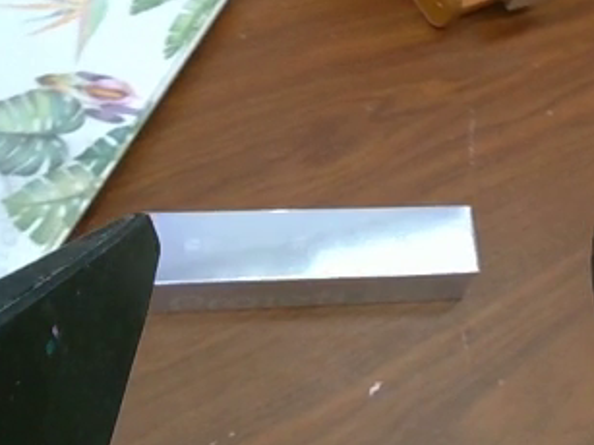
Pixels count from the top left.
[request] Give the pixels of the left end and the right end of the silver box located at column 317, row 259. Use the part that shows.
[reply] column 150, row 259 and column 476, row 258
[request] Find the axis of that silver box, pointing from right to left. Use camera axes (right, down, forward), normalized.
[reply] [-1.00, -0.02, -0.04]
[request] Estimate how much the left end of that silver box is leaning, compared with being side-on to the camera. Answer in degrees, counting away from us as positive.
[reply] -4
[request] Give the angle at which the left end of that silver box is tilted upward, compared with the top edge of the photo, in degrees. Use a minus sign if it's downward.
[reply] 0
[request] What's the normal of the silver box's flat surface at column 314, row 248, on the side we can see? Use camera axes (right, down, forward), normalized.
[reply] [0.03, -0.37, -0.93]
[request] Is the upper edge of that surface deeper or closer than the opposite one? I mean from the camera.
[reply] deeper
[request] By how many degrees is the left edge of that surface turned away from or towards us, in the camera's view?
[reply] towards us by 3°
